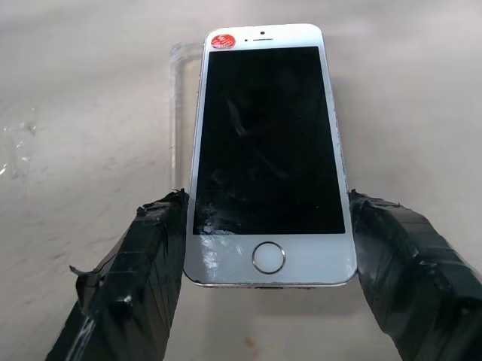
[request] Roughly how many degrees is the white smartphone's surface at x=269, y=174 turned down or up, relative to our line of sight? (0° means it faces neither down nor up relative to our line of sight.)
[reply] up by 28 degrees
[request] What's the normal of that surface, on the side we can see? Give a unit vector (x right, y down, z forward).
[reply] x=-0.08, y=-0.45, z=-0.89
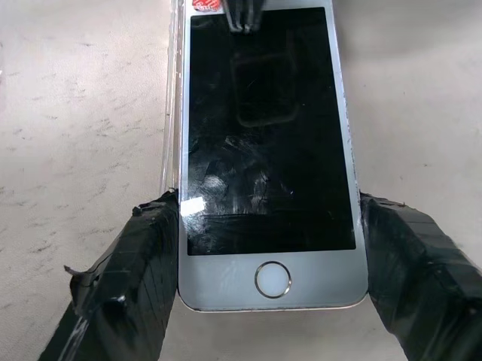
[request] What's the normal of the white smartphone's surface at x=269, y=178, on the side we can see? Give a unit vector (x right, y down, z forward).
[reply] x=-0.05, y=-0.25, z=-0.97
